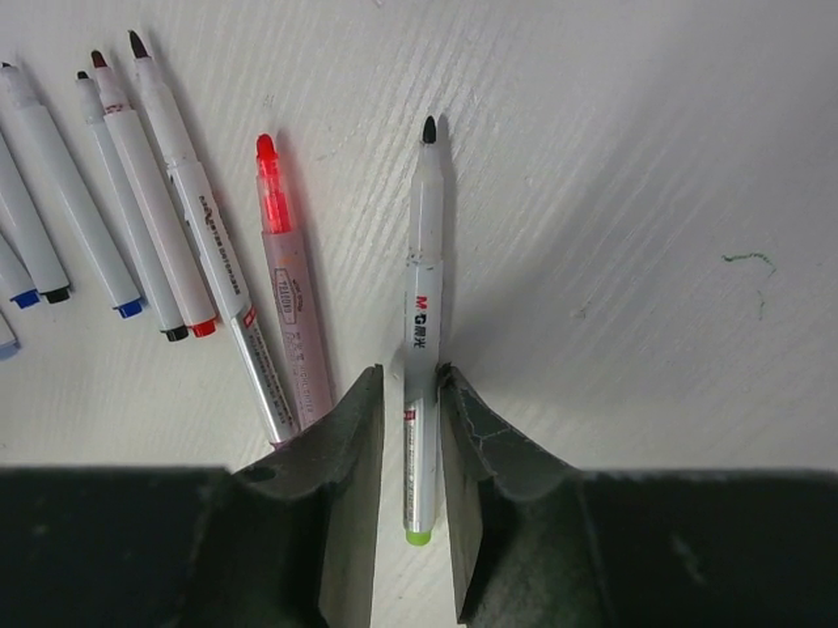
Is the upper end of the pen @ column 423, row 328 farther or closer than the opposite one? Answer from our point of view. closer
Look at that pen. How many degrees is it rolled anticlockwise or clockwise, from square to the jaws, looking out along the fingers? 1 deg clockwise
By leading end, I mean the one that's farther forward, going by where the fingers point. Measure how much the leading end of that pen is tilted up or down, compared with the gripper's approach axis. 58 deg up
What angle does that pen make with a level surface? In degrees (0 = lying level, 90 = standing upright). 6 deg
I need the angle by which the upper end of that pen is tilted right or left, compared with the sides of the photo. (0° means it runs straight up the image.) 2 deg right
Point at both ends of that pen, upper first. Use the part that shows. column 429, row 117 and column 417, row 545
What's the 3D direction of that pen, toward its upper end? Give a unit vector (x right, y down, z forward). (0.02, -0.95, -0.32)
